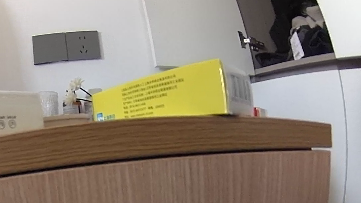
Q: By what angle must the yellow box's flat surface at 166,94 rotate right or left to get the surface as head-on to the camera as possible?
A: Turn it right by 40°.
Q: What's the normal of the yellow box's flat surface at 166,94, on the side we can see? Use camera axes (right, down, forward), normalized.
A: [-0.60, -0.05, -0.80]
